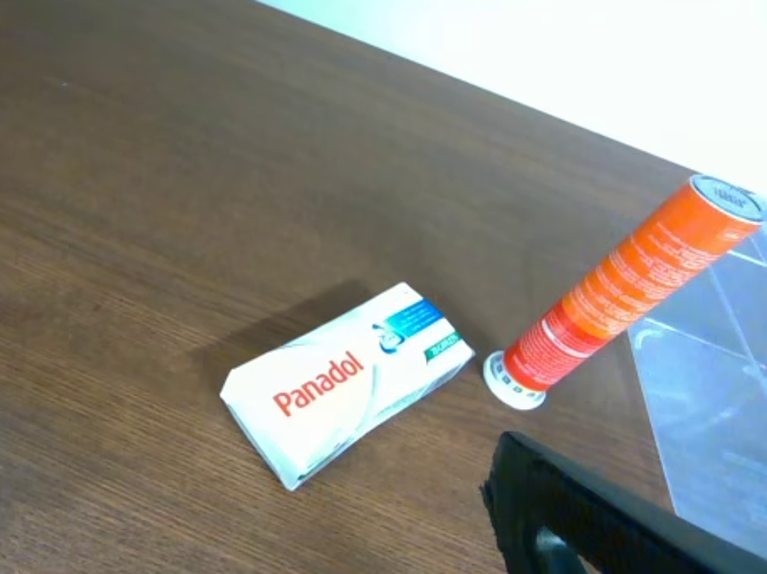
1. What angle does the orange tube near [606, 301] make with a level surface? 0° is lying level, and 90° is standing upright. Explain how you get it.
Ends: right [743, 190]; left [495, 393]
Axis, left to right (right, down, forward): (0.42, -0.62, -0.67)
Up: (0.42, -0.63, -0.65)
Result: 89 deg.
